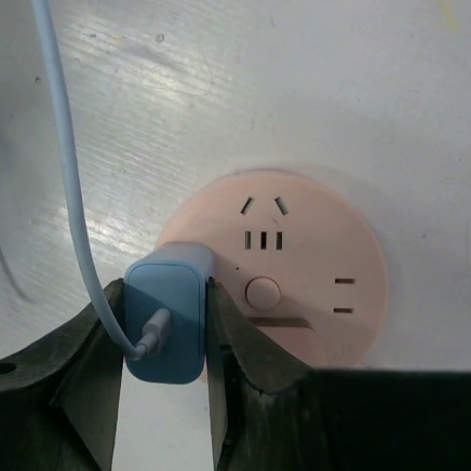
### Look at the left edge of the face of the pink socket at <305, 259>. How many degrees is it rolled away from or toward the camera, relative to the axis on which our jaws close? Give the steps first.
Normal (right, down, forward): x=0.00, y=0.14, z=-0.99
Line between the fingertips: x=0.99, y=0.00, z=0.11
Result: 7 degrees away

